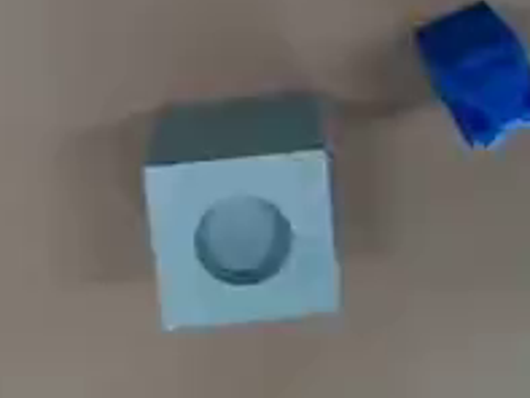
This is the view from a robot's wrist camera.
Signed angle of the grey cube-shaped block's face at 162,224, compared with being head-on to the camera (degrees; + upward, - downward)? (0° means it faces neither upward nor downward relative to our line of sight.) -28
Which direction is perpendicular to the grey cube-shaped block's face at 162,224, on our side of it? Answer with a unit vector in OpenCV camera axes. x=0.03, y=0.45, z=-0.89
